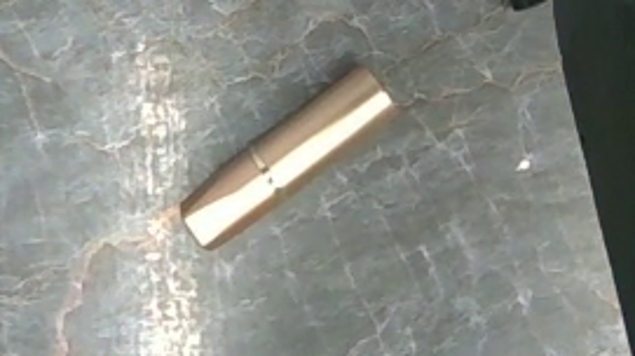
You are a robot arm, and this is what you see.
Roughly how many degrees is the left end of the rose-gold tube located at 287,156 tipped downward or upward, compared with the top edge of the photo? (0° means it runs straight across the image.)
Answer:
38 degrees down
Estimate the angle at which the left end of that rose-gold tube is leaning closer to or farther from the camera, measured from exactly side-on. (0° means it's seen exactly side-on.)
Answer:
6 degrees farther
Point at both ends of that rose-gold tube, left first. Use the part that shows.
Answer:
190,231 and 381,84
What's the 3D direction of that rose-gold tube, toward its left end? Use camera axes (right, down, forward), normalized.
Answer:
(-0.80, 0.59, 0.09)
